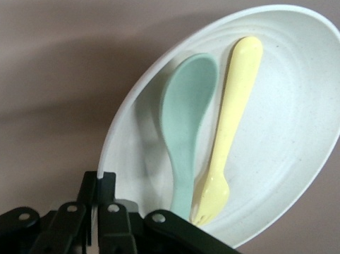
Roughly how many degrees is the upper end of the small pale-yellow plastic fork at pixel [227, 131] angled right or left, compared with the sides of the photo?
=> Right by 13°
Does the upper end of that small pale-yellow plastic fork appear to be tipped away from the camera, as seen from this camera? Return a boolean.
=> False
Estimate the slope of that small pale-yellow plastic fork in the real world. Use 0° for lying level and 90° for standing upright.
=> 5°
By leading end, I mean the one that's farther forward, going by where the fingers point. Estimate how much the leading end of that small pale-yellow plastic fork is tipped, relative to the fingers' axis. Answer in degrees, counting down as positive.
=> 73
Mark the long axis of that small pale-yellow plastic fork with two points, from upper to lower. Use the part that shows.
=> [249, 36] and [204, 228]
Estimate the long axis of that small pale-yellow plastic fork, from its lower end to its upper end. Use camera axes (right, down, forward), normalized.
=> [0.13, -0.88, -0.46]
